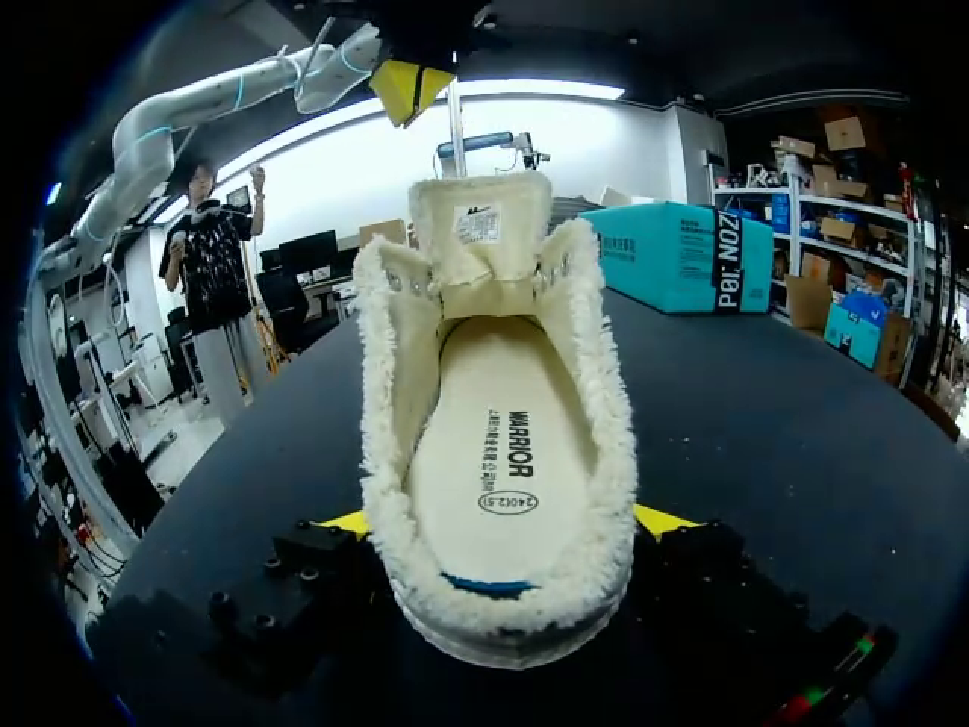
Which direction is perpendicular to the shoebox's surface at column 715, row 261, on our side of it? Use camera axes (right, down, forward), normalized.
(0.04, 0.40, -0.92)
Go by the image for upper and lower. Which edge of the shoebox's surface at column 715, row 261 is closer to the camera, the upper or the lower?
the upper edge
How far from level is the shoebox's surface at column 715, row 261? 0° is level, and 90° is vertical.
88°
